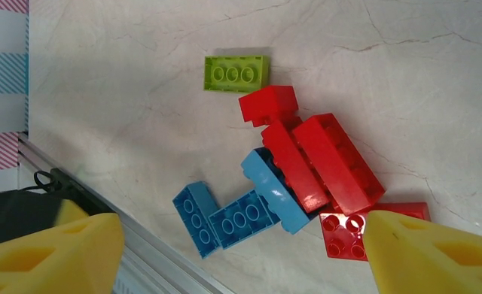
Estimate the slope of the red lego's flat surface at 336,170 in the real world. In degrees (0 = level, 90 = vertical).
1 degree
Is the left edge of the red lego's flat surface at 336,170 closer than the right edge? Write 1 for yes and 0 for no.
0
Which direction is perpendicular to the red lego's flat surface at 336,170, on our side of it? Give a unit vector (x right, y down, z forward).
x=-0.61, y=0.13, z=-0.78
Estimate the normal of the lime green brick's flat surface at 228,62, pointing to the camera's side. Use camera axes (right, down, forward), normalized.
x=-0.61, y=0.13, z=-0.78
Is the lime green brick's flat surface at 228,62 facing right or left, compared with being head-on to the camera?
left
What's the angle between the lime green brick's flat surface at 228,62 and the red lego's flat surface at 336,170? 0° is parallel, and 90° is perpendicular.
0 degrees
